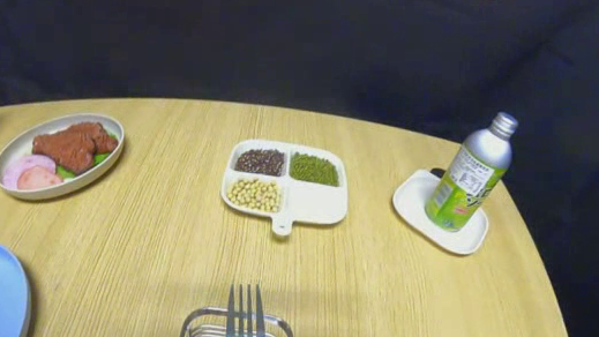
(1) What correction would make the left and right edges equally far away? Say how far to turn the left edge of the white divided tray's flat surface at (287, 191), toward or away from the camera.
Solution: Turn it 11° away from the camera.
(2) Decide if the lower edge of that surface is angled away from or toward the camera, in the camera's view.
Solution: Toward the camera.
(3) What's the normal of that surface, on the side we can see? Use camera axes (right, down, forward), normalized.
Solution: (0.15, -0.76, -0.63)
